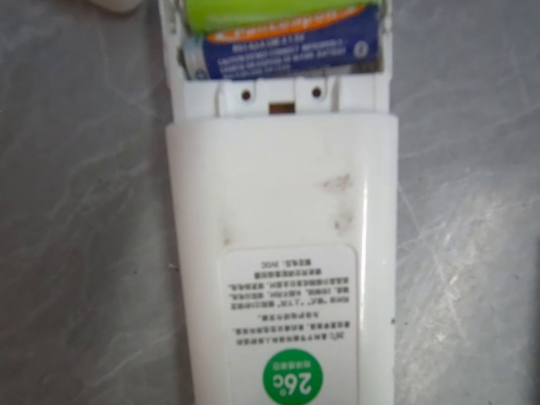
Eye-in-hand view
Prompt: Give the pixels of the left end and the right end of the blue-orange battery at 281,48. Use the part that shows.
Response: 185,64 and 379,31

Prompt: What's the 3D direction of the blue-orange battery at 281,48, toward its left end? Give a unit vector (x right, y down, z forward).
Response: (-0.98, 0.15, 0.09)

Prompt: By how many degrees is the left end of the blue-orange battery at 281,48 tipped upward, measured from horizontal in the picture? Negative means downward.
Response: -10

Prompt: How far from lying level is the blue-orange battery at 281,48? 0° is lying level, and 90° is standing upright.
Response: 0 degrees

